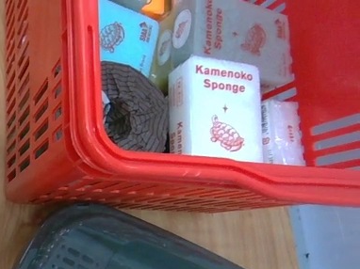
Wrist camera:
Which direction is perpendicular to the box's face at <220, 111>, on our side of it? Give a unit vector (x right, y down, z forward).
x=0.59, y=-0.27, z=-0.76
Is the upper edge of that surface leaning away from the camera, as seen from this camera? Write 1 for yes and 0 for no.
1
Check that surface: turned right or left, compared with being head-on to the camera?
Right
